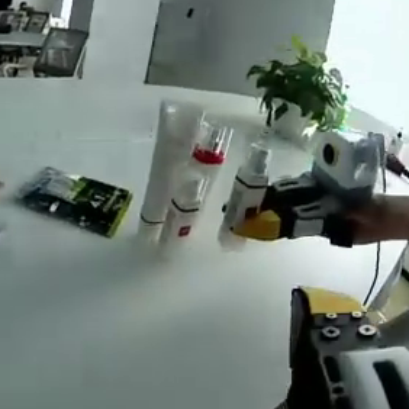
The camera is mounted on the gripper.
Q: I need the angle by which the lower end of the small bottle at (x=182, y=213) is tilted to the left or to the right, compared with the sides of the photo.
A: Left by 23 deg
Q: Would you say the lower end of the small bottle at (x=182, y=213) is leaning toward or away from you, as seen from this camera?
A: Away
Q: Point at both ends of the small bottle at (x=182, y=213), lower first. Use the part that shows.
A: (x=166, y=250) and (x=198, y=176)
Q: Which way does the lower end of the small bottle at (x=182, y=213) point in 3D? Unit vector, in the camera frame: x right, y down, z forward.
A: (-0.37, 0.84, 0.39)
